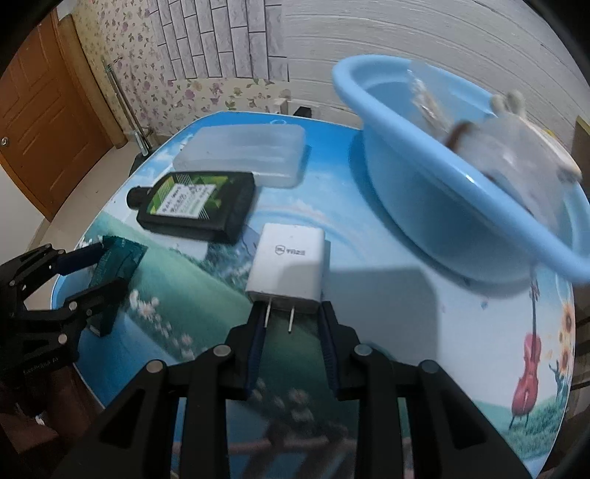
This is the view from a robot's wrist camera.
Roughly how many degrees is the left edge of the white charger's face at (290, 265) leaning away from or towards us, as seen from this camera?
Away from us by 4°.
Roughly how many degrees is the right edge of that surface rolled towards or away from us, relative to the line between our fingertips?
Towards us by 3°.
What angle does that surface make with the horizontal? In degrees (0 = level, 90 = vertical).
1°.
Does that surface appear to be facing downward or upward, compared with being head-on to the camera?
Upward.
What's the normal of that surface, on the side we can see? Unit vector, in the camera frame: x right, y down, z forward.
[-0.04, -0.56, -0.83]
